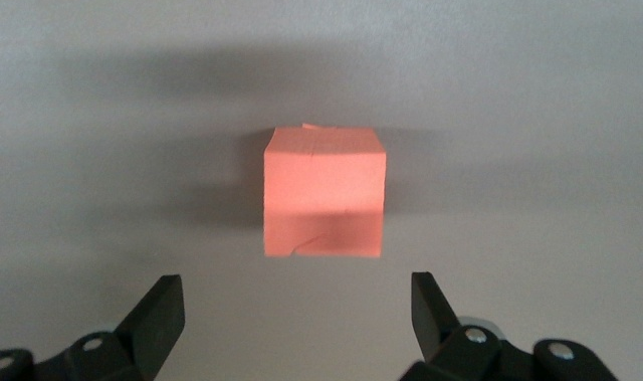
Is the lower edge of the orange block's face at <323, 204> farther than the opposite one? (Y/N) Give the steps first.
Normal (right, down, forward): x=-0.02, y=0.29, z=-0.96
Result: Y
